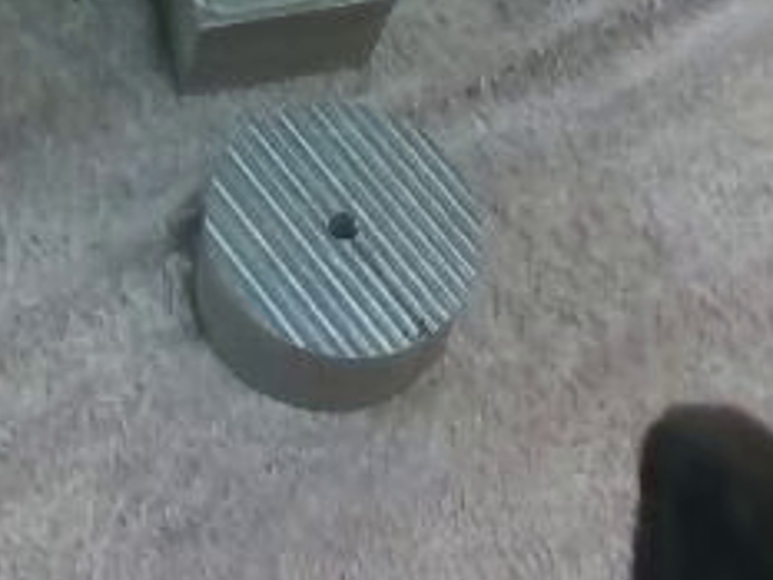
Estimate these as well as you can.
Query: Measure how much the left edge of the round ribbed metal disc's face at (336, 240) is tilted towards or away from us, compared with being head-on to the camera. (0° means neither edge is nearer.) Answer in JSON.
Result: {"direction": "towards", "degrees": 8}
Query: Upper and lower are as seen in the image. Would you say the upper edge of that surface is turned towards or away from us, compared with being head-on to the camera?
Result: Away.
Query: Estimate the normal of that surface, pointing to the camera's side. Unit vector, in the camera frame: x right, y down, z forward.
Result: [0.15, -0.34, -0.93]
